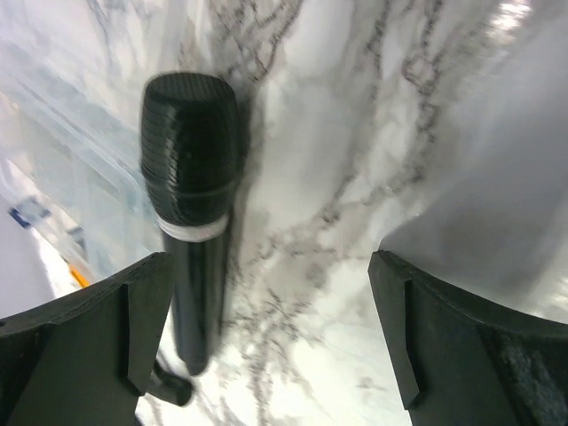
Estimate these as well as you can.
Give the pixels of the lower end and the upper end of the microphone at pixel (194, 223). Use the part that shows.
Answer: (205, 373) and (185, 72)
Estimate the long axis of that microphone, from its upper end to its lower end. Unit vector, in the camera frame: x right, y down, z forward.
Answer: x=-0.12, y=0.75, z=0.66
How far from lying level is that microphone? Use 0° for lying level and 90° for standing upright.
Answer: 5 degrees.
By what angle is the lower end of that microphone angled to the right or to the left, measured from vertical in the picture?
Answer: Right by 4 degrees.
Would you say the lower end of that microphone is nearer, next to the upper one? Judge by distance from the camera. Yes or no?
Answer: No.
